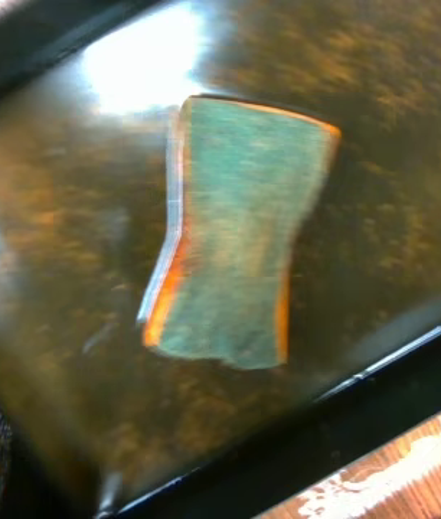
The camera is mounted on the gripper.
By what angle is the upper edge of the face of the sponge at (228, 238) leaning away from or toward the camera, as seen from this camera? 10° toward the camera
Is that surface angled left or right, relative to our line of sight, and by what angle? 4° right
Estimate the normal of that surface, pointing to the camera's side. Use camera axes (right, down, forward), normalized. (0.05, 0.21, -0.98)
